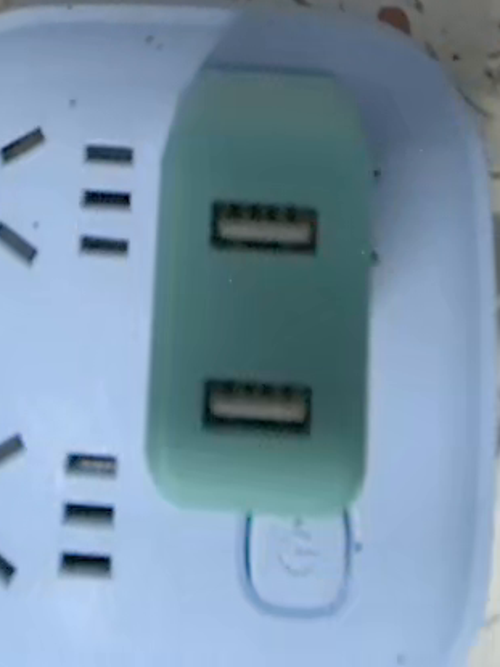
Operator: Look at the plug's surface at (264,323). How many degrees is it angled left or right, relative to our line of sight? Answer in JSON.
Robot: {"direction": "right", "degrees": 2}
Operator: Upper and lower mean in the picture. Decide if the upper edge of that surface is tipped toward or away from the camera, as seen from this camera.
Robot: Toward.
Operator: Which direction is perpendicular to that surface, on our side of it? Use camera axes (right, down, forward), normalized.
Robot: (0.03, 0.18, -0.98)
